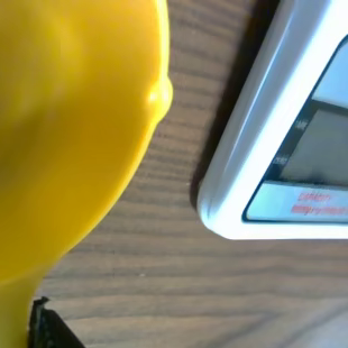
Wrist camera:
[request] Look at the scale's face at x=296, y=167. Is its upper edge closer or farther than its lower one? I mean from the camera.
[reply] Closer
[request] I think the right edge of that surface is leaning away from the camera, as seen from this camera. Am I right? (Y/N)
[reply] Y
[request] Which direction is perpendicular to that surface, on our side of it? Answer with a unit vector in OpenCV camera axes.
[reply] (0.68, 0.40, -0.61)
